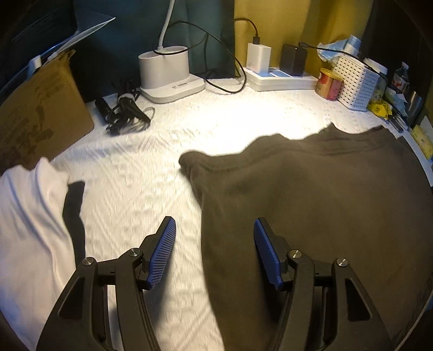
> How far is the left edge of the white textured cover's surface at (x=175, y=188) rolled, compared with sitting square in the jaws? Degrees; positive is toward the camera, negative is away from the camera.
1
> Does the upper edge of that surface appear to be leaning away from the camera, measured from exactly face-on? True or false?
True
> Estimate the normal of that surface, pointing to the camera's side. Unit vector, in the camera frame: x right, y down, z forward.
x=0.04, y=-0.59, z=-0.81
